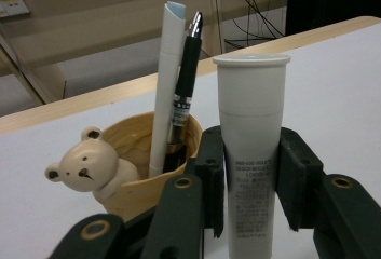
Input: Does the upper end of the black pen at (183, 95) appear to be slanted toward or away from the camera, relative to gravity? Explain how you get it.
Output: Ends: upper (198, 11); lower (170, 172)
Axis, lower to upper (right, down, forward): x=0.17, y=-0.93, z=-0.33
Up: x=-0.19, y=-0.74, z=-0.64
Result: Away
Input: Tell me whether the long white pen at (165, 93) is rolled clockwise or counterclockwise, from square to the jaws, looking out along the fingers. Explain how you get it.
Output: Ends: lower (154, 176); upper (176, 3)
Axis, upper to lower (right, down, forward): x=-0.15, y=0.93, z=0.34
Fingers: x=0.15, y=-0.30, z=0.94
Result: Clockwise
